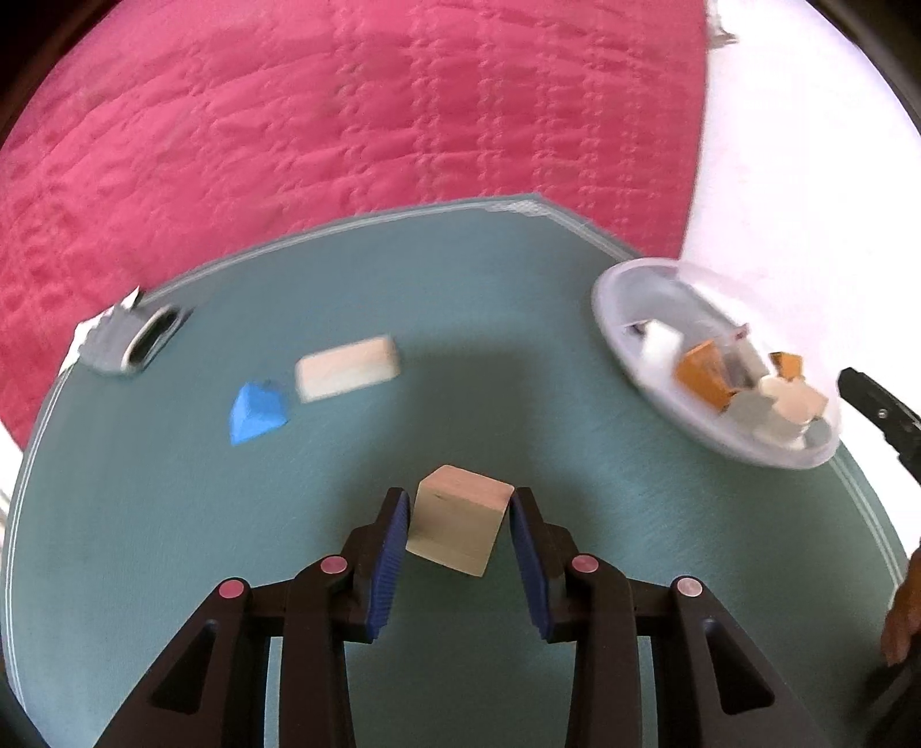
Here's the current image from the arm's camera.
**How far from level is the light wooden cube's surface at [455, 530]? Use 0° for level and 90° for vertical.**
55°

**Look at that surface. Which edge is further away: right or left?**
left

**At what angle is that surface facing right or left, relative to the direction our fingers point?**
20° left

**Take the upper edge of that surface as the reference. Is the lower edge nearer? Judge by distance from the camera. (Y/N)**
N

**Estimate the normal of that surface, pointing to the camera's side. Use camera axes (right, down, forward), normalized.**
[-0.34, 0.10, -0.93]

